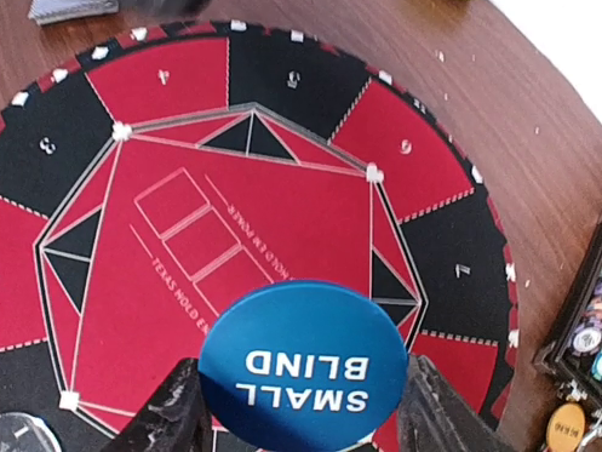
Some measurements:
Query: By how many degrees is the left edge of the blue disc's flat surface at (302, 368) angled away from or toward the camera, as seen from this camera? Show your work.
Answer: Normal (right, down, forward): (0.04, 0.18, -0.98)
Result: Toward by 3 deg
